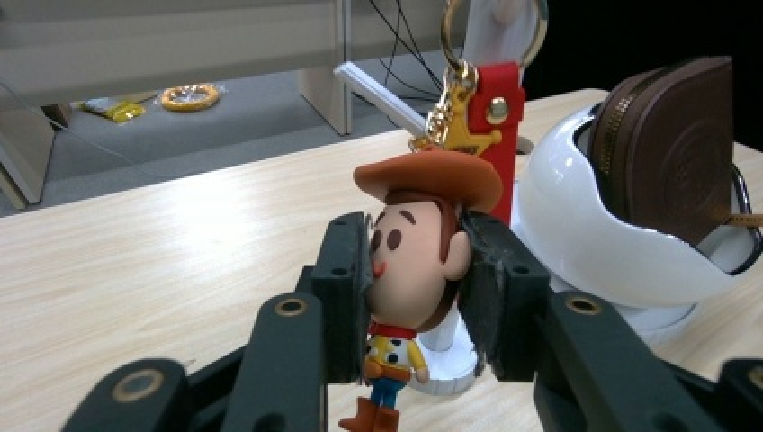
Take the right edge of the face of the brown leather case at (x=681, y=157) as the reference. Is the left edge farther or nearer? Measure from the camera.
Nearer
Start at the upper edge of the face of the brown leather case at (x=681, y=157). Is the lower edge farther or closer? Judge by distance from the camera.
Farther
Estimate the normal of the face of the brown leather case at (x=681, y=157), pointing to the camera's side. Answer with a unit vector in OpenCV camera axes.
[0.35, 0.25, -0.91]
